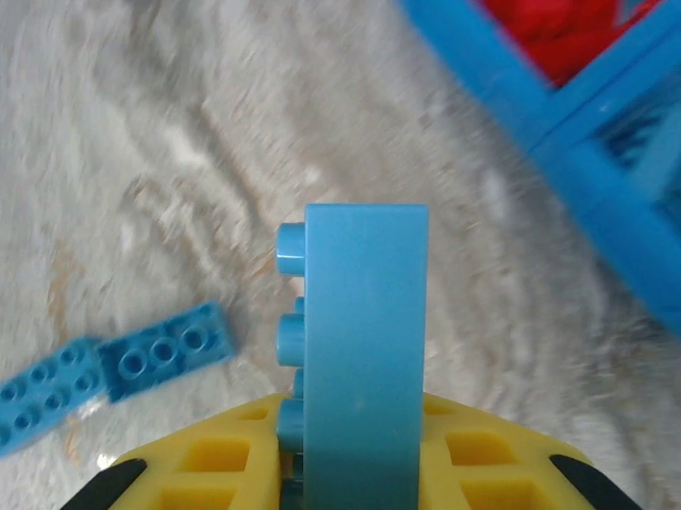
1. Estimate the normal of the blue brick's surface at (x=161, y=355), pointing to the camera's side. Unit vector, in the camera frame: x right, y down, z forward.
(0.03, -0.24, -0.97)
